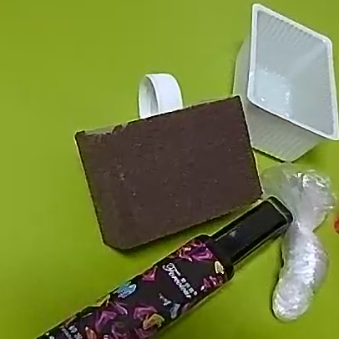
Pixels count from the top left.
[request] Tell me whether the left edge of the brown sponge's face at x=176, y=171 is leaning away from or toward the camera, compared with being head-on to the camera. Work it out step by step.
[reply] Normal (right, down, forward): [0.46, -0.03, -0.89]
Result: toward
